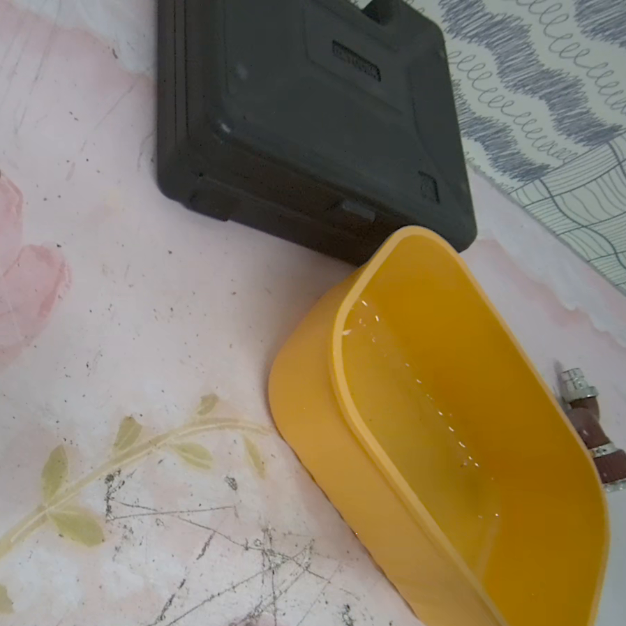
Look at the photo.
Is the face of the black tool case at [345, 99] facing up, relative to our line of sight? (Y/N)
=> Y
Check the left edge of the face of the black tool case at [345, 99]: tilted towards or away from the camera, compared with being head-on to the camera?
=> Towards the camera.
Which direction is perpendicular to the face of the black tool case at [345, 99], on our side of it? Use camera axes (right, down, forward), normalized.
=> (0.72, -0.34, -0.61)
